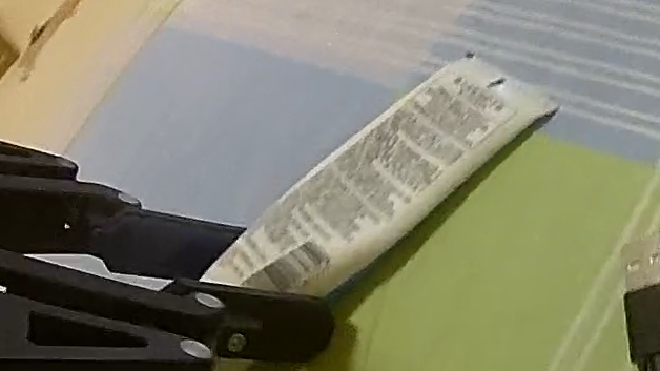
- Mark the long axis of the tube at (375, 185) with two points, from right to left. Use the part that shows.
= (528, 66) and (230, 310)
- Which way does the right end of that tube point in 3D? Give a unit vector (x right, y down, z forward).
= (0.77, -0.60, 0.20)
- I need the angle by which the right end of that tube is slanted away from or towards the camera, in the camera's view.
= 15 deg away from the camera.
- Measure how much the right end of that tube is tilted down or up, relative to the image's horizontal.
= 39 deg up.
